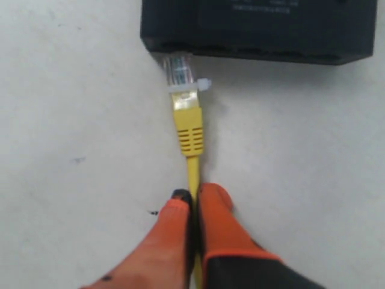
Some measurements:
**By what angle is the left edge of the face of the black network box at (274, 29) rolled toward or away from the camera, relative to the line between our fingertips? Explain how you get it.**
Normal (right, down, forward): [0.03, 0.13, -0.99]
Line between the fingertips: [1.00, 0.02, 0.02]
Result: 1 deg toward

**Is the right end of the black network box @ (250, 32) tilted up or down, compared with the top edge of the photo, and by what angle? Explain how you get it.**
Ends: right (376, 37); left (140, 27)
Result: 3 deg down

